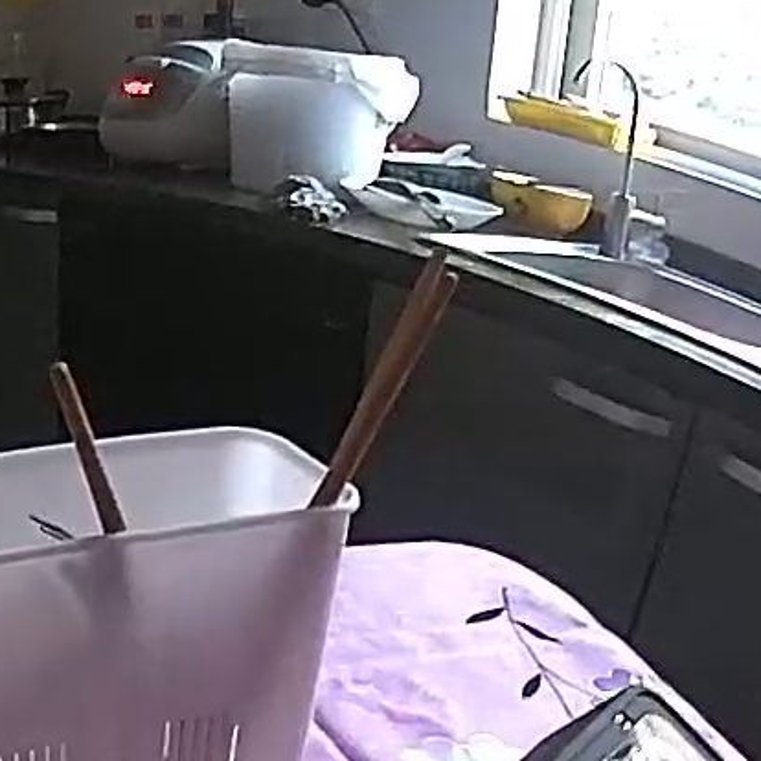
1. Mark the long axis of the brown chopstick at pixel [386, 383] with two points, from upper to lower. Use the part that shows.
[451, 256] and [320, 511]
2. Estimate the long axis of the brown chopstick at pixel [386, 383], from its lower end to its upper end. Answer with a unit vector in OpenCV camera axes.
[0.45, -0.89, -0.10]
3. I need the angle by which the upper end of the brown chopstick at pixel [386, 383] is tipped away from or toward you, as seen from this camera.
6 degrees toward me
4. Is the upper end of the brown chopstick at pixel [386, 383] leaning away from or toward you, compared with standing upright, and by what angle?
10 degrees away from me
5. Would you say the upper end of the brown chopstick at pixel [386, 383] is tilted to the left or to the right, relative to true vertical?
To the right
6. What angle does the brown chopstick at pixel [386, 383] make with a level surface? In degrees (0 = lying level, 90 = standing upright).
70 degrees
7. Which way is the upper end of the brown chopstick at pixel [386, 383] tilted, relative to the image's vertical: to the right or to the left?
To the right
